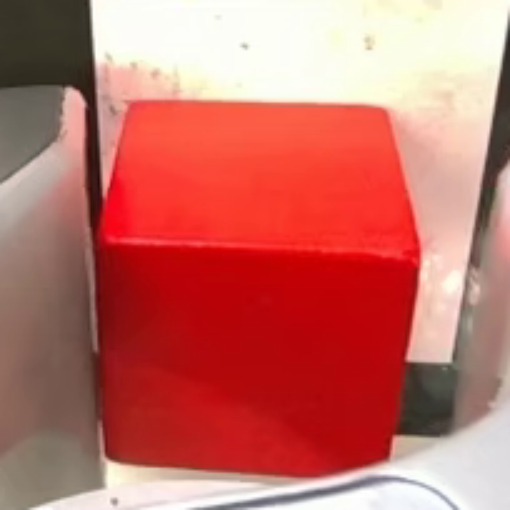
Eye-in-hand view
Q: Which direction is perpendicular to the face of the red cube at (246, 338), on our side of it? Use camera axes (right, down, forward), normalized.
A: [-0.03, 0.47, -0.88]
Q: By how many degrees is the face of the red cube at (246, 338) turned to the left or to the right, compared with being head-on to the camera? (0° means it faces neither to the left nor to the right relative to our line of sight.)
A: 3 degrees left.
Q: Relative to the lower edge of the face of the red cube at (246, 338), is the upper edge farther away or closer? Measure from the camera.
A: Closer.
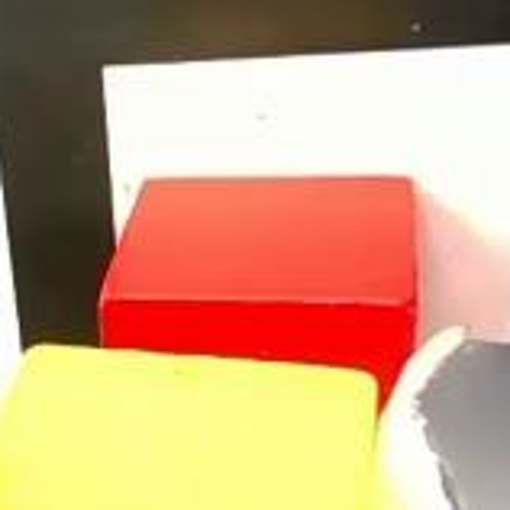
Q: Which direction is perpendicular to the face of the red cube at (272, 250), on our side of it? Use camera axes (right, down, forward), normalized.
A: [-0.02, -0.92, -0.38]
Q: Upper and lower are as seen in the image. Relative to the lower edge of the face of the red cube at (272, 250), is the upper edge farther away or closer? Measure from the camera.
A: Farther away.
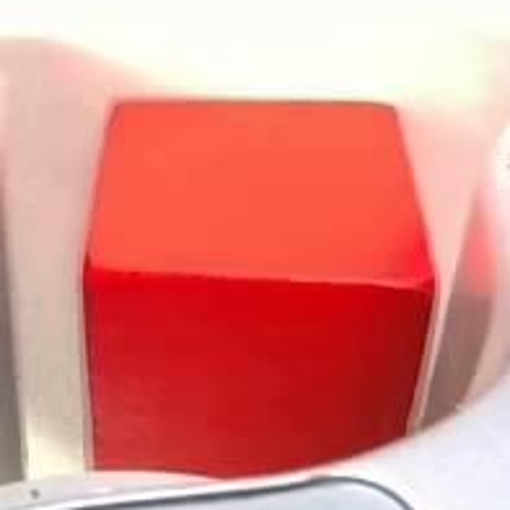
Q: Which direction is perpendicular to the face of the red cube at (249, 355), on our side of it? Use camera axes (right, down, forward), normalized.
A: [-0.04, 0.58, -0.81]
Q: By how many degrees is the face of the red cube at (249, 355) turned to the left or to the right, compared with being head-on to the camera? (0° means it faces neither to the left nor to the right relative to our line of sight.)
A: 4 degrees left.
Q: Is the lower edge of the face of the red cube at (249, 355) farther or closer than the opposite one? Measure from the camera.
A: Farther.
